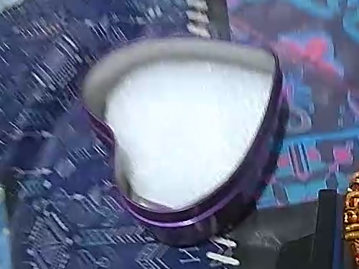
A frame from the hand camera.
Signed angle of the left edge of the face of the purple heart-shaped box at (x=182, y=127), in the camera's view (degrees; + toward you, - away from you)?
-20

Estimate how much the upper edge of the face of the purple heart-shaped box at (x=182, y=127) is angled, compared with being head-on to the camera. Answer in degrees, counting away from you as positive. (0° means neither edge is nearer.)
35

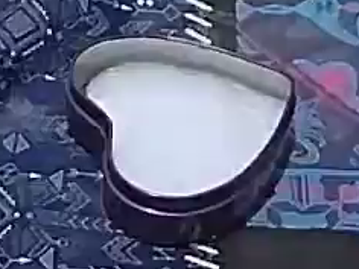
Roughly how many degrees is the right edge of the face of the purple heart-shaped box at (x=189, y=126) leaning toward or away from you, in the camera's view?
Away by 2 degrees

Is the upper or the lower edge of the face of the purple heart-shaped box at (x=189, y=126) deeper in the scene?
Upper

